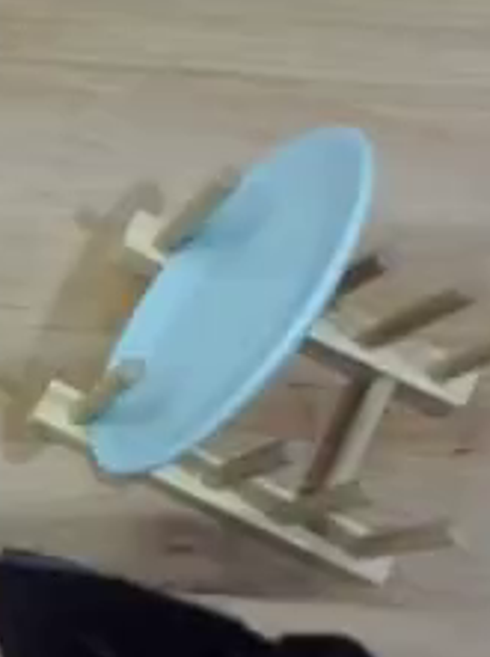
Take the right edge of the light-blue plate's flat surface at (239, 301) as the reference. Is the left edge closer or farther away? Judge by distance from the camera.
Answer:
farther away
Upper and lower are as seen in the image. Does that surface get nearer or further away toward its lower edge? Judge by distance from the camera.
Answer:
nearer
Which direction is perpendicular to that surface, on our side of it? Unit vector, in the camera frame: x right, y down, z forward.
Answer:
[-0.78, -0.51, -0.37]
